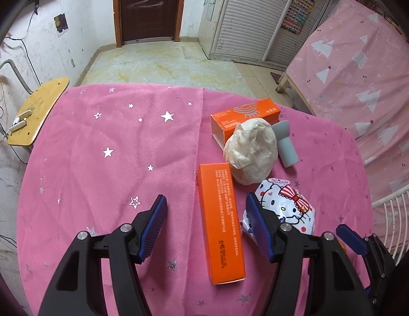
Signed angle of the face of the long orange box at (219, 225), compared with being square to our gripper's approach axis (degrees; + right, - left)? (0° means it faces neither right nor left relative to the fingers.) 8
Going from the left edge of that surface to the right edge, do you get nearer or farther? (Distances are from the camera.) Farther
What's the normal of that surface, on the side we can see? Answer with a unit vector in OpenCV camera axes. x=0.12, y=-0.41, z=-0.90
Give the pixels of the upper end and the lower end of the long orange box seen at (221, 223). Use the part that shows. (213, 162) and (227, 283)
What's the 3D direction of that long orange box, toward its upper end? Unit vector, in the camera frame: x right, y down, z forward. x=-0.10, y=-0.91, z=0.40
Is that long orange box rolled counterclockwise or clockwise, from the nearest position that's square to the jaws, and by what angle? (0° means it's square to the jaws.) Counterclockwise by 8°
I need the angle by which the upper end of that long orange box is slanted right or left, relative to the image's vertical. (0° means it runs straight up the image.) Left by 7°
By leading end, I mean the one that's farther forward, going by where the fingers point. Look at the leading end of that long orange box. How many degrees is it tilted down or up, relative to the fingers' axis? Up by 51°
